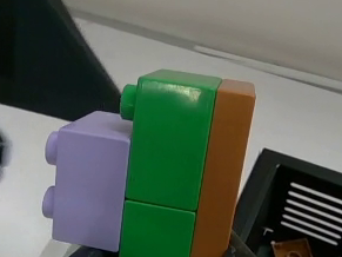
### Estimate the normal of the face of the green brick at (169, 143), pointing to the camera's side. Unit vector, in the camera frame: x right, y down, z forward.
(-0.13, 0.20, -0.97)

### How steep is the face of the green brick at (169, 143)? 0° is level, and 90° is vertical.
50°

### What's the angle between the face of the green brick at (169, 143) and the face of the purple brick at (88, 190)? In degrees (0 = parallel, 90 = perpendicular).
2°

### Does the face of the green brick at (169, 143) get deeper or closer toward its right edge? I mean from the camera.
closer

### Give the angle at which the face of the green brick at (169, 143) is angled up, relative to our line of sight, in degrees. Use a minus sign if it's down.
-14

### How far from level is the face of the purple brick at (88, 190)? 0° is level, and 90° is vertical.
49°

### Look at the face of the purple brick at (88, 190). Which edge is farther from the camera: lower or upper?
the lower edge

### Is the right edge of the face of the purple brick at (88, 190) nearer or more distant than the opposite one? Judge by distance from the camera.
nearer

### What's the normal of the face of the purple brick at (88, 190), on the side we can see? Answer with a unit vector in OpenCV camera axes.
(-0.13, 0.18, -0.98)

